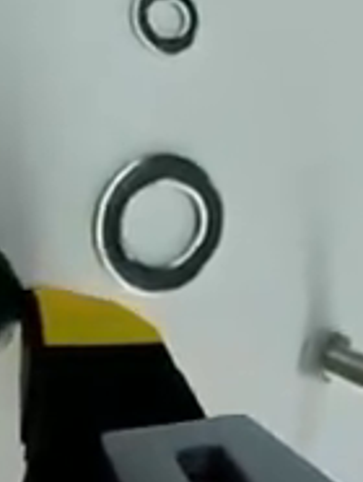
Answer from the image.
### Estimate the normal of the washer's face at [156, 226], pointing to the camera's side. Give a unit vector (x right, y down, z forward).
(0.42, 0.12, -0.90)

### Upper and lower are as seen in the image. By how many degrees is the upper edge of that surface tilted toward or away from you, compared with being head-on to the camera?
6° toward.

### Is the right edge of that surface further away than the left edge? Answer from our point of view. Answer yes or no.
Yes.

